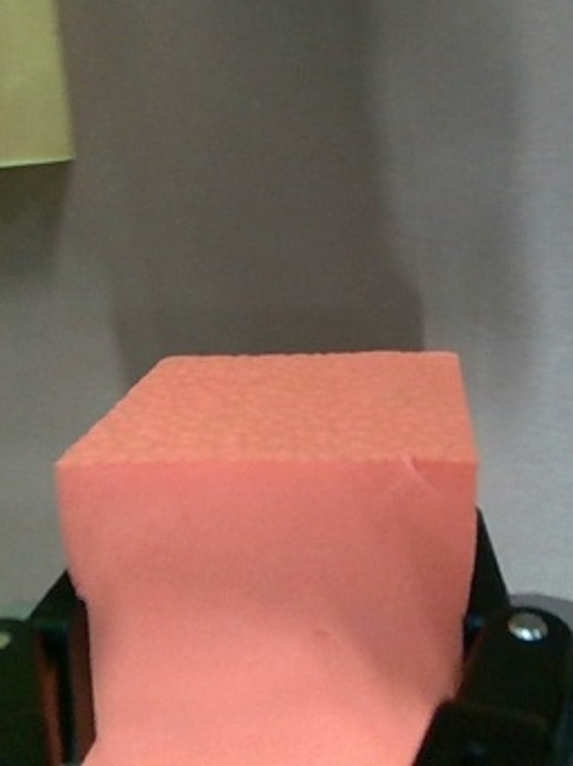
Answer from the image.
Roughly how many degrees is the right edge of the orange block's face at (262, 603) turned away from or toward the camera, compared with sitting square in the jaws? 3 deg toward.
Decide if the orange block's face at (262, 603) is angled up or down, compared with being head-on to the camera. Down.
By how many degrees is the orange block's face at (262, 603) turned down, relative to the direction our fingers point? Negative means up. 1
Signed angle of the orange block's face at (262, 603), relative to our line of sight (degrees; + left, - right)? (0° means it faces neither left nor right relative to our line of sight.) 9
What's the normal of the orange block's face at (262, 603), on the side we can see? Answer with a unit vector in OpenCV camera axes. [-0.11, 0.30, -0.95]
